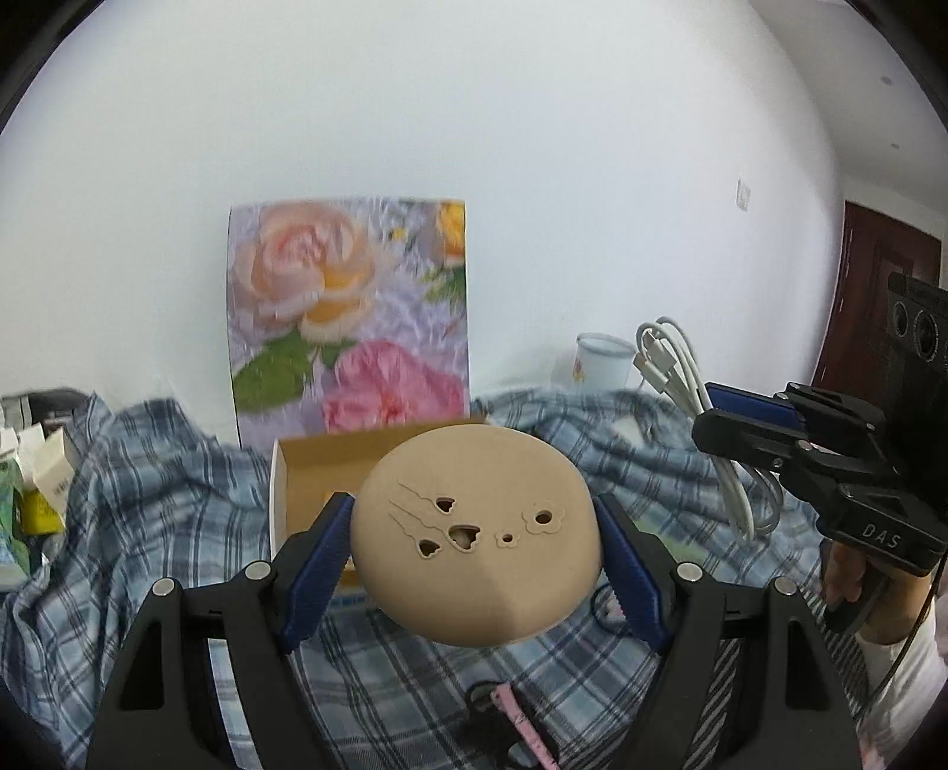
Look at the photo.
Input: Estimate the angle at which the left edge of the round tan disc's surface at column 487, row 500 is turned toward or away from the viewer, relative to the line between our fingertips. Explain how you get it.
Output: Normal (right, down, forward): x=0.03, y=-0.78, z=-0.62
Line between the fingertips: x=1.00, y=0.01, z=0.01
Result: 1° toward
